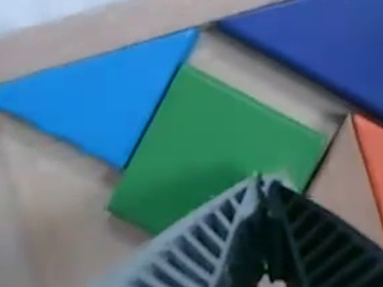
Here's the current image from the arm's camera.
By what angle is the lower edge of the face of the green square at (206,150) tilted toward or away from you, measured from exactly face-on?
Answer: away by 6 degrees
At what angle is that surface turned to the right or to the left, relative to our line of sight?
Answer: left by 5 degrees
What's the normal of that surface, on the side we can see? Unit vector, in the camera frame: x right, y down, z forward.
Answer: x=-0.11, y=0.10, z=-0.99
